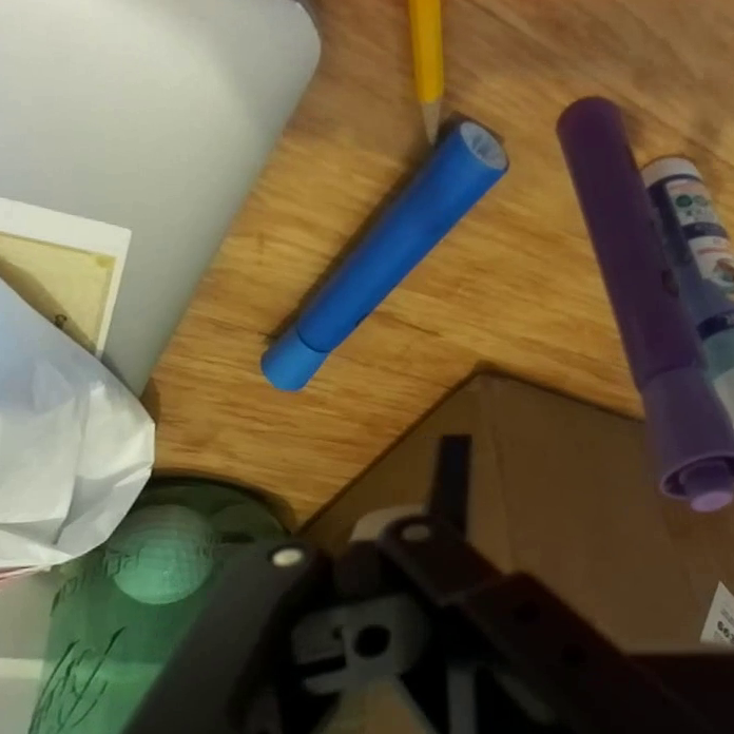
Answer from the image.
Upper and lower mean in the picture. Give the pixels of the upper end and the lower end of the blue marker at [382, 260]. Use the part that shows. [493, 135] and [271, 384]
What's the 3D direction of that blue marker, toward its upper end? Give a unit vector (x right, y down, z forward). [0.53, -0.54, -0.66]
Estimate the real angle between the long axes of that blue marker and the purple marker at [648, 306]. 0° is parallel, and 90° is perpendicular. 89 degrees
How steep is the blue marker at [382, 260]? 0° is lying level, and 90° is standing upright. 0 degrees
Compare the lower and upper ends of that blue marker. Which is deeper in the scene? lower
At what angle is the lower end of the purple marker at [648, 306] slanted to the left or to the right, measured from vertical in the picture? 19 degrees right
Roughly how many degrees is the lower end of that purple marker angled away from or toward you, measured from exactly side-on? 38 degrees toward
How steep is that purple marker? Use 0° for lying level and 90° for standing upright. 86 degrees
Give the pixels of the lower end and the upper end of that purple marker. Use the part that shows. [716, 509] and [579, 100]
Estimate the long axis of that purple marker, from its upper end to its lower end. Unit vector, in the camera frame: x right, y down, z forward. [0.06, 0.81, -0.58]
